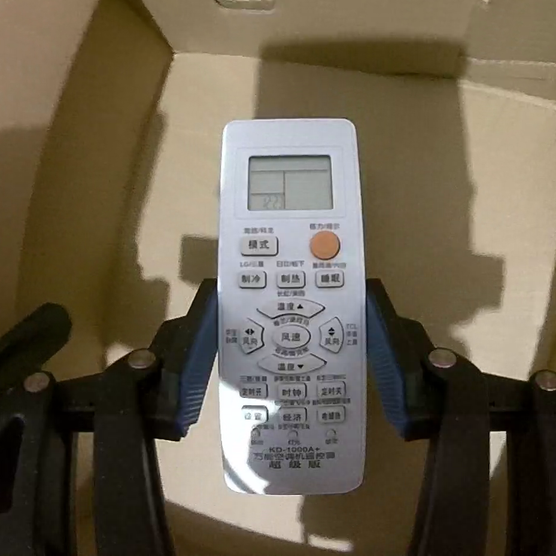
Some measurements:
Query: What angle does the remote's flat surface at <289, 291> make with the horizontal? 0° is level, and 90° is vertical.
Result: 11°
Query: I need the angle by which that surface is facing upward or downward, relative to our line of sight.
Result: up by 1°
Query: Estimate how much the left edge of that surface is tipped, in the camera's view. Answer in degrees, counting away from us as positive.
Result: 2
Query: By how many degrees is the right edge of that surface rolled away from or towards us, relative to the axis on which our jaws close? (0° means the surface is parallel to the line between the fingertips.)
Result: towards by 2°
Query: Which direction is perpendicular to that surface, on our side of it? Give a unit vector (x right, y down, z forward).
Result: x=-0.07, y=-0.06, z=-1.00
